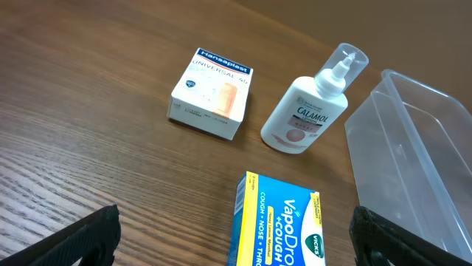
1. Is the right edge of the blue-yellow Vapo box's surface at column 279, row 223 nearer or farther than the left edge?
farther
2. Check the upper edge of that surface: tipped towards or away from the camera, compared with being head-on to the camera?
away
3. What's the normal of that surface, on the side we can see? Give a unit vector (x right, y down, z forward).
[0.29, -0.64, -0.71]
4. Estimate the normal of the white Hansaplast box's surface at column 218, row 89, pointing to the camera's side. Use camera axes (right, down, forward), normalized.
[0.31, -0.60, -0.74]
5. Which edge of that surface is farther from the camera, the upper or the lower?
upper
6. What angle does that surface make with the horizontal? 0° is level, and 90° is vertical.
1 degree
